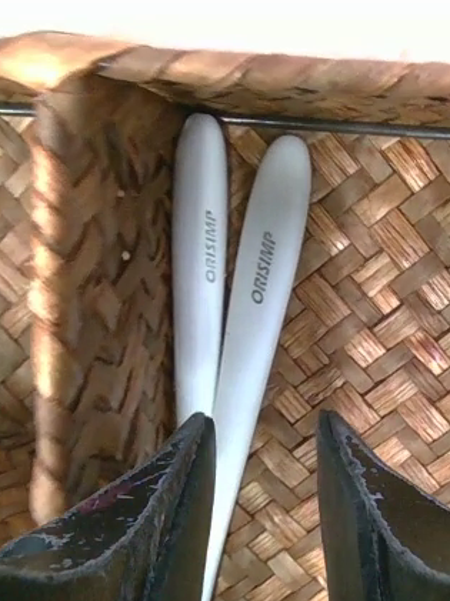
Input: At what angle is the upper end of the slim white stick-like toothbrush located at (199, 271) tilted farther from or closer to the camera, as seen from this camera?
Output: closer to the camera by 7 degrees
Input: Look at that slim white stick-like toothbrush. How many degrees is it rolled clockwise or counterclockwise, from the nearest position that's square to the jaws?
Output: clockwise by 3 degrees
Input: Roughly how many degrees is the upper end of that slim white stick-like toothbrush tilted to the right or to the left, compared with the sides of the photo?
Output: to the right by 2 degrees
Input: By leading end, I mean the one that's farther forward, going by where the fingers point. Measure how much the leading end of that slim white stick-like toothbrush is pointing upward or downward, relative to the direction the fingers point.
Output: upward by 53 degrees
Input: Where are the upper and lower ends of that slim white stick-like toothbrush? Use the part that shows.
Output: (203, 114) and (195, 421)
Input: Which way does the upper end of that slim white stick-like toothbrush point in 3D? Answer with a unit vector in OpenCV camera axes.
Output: (0.04, -0.99, -0.16)
